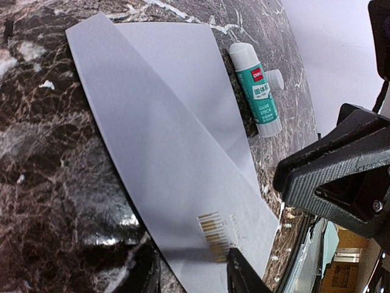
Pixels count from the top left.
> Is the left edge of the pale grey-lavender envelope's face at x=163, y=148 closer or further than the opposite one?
closer
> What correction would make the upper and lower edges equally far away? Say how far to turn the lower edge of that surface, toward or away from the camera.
turn it away from the camera by 5 degrees
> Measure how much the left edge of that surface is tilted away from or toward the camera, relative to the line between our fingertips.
toward by 46 degrees
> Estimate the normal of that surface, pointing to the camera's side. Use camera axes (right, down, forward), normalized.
(0.72, -0.07, -0.69)
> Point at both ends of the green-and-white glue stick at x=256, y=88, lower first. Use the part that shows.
x=271, y=136 and x=238, y=41
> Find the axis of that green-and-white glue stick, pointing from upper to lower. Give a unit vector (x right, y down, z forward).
(0.40, 0.83, 0.39)
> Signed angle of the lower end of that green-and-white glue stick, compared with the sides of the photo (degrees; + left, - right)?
-19
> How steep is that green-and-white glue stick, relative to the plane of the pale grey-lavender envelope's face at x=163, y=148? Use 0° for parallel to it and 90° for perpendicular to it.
2 degrees
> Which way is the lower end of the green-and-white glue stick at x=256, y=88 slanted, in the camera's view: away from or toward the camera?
away
